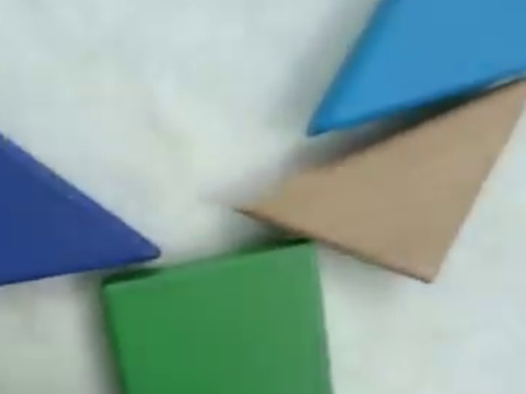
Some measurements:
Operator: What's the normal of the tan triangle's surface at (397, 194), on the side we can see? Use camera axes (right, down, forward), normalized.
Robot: (0.16, 0.09, -0.98)
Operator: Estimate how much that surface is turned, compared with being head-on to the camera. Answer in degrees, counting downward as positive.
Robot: 6
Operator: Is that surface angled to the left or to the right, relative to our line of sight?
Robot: To the right
